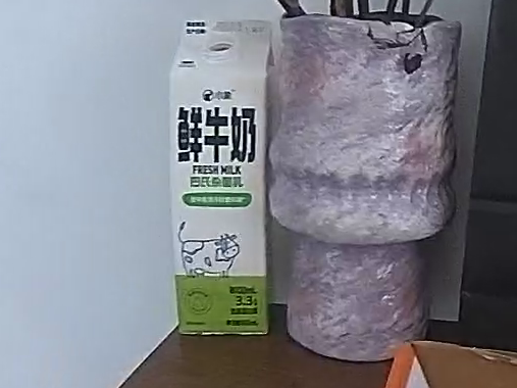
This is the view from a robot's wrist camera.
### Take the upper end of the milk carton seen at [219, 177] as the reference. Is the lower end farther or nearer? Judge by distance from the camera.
farther

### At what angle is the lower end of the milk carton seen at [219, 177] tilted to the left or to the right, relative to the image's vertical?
left by 1 degree

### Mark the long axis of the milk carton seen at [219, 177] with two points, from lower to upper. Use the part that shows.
[221, 334] and [226, 20]

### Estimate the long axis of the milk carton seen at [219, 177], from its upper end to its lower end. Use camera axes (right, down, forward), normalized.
[-0.02, 0.97, 0.23]

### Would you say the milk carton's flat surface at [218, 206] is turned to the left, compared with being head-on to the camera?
yes

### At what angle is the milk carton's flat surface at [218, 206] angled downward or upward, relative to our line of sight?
down by 15 degrees

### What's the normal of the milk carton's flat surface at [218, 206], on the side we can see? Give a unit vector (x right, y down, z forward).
[-0.11, 0.24, -0.96]

